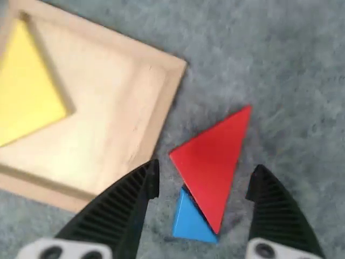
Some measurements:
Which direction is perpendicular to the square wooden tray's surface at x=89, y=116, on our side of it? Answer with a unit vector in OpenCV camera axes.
[0.08, 0.02, -1.00]
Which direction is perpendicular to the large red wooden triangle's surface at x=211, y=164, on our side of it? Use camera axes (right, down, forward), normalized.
[0.08, 0.04, -1.00]
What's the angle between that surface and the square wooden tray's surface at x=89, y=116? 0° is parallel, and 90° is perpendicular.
1 degree.
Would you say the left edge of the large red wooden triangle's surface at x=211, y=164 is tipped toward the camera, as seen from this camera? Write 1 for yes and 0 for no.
1
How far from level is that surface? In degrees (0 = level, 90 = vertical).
1 degree.
